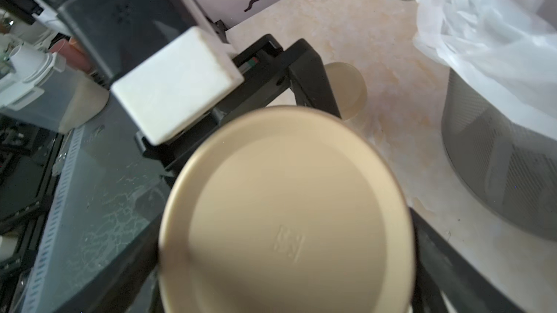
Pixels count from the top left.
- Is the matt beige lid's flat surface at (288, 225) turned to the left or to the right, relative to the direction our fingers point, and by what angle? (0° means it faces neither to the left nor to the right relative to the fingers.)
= 3 degrees left
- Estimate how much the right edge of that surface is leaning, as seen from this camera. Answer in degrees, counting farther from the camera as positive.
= -3
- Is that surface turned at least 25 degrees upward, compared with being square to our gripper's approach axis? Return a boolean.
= True
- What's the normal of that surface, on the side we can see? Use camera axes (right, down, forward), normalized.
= (-0.09, 0.04, -1.00)
